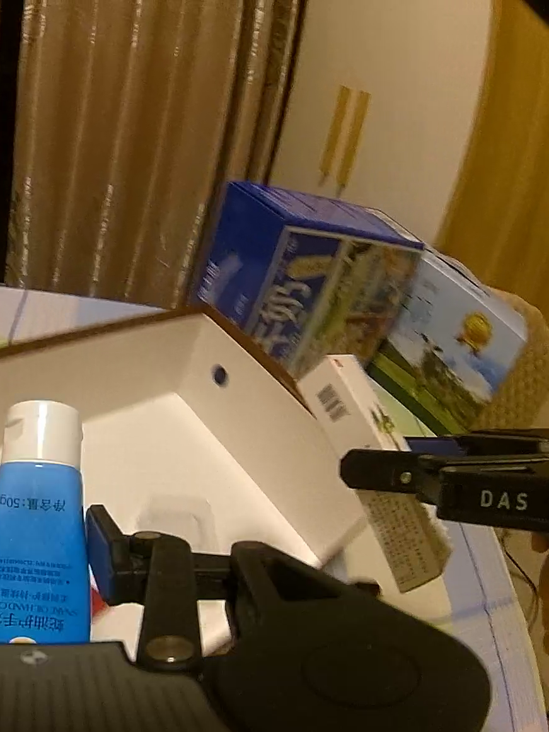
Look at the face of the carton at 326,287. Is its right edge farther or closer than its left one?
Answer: Farther
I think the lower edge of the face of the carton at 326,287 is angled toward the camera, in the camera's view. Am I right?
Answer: No
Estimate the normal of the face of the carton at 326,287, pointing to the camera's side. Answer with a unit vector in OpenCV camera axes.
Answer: (0.56, 0.65, -0.51)
